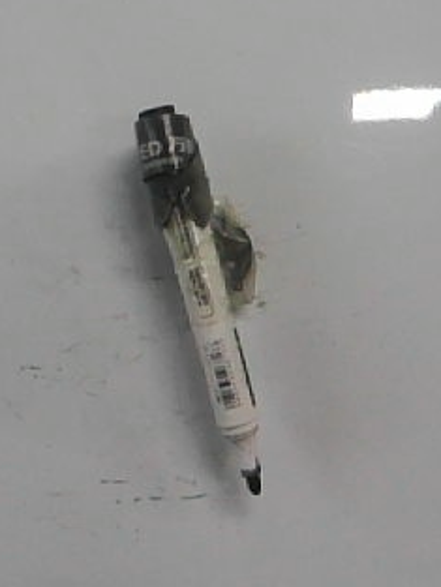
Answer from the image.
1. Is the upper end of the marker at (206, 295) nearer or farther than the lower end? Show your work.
Ends: upper (159, 107); lower (256, 494)
Axis, lower to upper (right, down, forward): (-0.24, -0.95, -0.22)
Result: nearer
